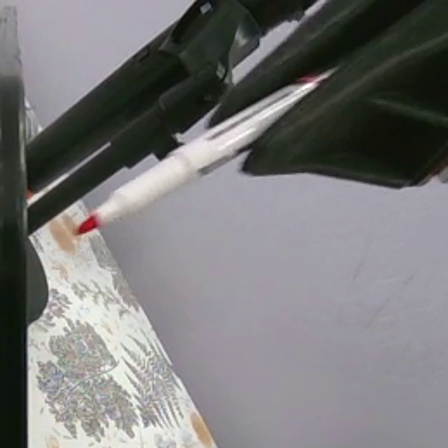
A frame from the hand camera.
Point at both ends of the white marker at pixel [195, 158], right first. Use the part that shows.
[330, 75] and [78, 231]
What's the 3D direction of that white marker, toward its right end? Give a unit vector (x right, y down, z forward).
x=0.72, y=-0.45, z=0.53
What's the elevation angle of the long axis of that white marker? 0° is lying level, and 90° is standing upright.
51 degrees
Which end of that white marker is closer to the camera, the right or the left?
left
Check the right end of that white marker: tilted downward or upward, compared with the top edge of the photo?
up
